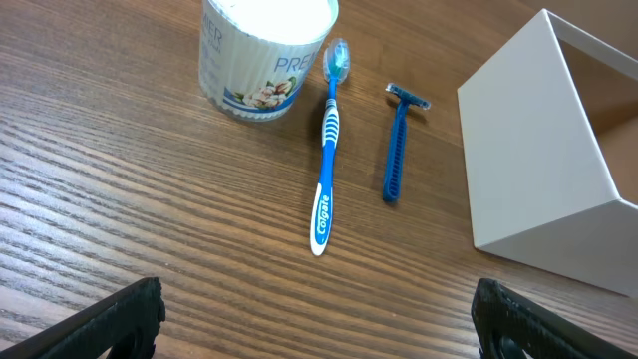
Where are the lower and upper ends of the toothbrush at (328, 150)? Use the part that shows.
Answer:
(319, 256) and (337, 39)
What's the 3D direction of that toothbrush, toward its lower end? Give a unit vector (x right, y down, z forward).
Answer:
(-0.09, 0.87, -0.49)
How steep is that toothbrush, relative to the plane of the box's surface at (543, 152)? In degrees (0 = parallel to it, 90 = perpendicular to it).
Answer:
4°
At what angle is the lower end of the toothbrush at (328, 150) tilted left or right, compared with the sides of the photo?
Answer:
Left by 5°
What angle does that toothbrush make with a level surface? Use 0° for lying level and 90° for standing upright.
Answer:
1°
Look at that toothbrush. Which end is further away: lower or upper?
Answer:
Upper
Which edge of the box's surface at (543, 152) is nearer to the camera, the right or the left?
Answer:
Right
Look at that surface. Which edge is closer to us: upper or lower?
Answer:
Lower
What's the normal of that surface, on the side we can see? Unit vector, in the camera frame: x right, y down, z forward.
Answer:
(-0.93, -0.30, -0.23)
